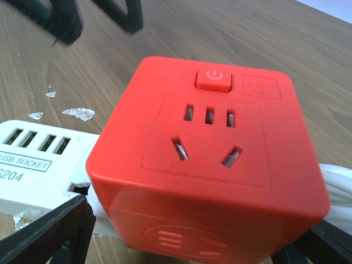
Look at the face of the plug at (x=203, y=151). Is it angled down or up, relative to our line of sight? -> Up.
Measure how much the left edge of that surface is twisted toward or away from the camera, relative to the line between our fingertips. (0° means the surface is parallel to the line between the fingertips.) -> Toward by 3 degrees.
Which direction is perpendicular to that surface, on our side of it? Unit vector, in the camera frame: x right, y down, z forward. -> (0.03, -0.63, -0.77)
